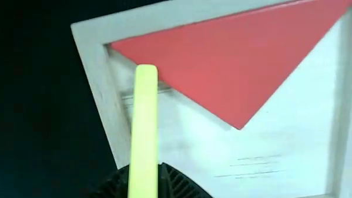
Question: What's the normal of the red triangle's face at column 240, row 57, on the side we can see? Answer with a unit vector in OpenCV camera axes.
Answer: (0.05, 0.32, -0.95)

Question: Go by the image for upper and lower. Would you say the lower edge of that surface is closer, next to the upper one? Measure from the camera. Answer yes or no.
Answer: no

